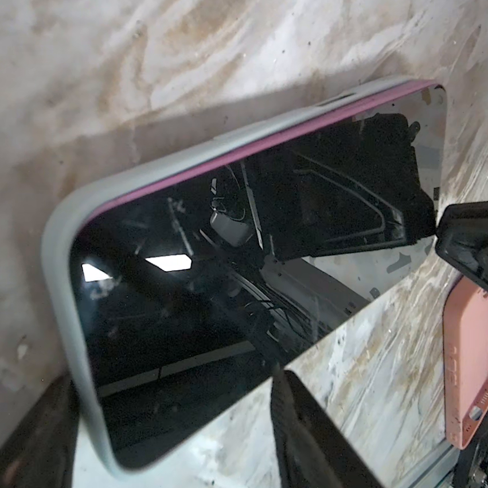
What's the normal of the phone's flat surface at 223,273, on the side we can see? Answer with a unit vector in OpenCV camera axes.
[0.66, 0.33, -0.67]

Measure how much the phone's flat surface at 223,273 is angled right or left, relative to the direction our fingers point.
32° right

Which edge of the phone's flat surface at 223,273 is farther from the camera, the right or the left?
the right edge

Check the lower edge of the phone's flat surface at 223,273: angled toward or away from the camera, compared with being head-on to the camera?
away from the camera

